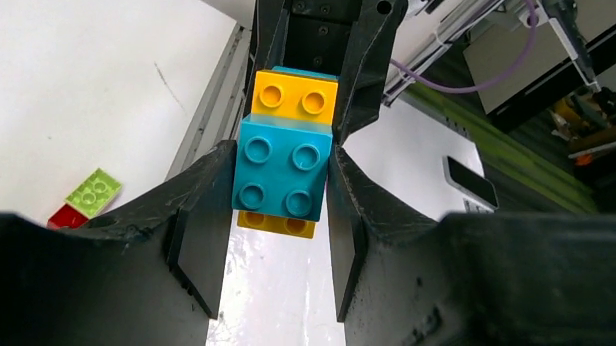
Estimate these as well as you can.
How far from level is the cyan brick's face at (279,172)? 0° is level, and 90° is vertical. 59 deg
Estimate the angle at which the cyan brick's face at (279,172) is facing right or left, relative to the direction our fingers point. Left by 1 deg
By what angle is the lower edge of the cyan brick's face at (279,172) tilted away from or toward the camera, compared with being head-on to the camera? Away by 18 deg
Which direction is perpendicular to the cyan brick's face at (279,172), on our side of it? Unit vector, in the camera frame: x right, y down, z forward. x=0.01, y=0.31, z=-0.95
